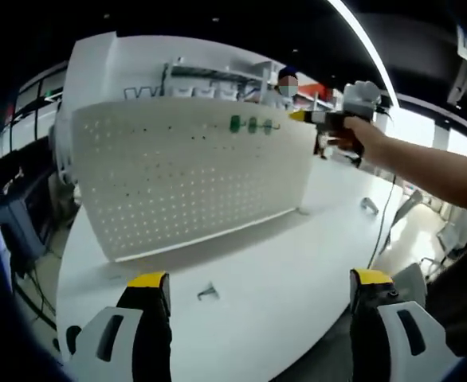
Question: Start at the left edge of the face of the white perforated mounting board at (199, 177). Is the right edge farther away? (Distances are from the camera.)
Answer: yes

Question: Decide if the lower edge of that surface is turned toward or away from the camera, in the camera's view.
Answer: away

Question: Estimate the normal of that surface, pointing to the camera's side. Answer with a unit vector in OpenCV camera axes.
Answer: [0.50, 0.39, -0.77]

